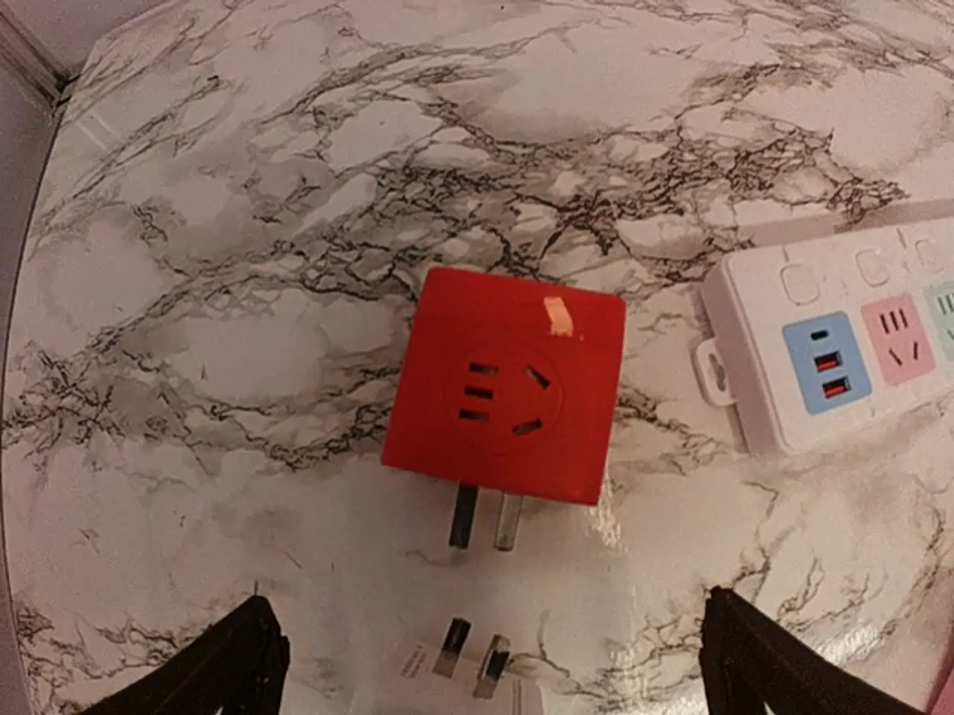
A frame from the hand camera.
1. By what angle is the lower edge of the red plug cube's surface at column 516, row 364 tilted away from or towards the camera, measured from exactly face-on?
towards by 15 degrees
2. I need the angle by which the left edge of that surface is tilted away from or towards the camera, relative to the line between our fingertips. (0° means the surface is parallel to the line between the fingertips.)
away by 2 degrees
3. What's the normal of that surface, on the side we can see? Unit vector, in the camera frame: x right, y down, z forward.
x=-0.07, y=-0.27, z=-0.96
